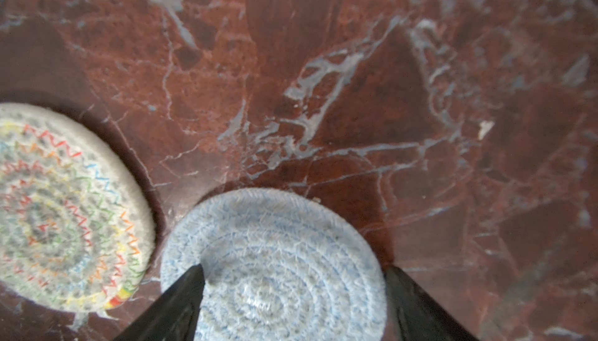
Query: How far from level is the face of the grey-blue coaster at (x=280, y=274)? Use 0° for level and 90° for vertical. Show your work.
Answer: Normal (right, down, forward): (-0.09, 0.34, -0.94)
Up: (-0.08, 0.33, -0.94)
Result: 1°.
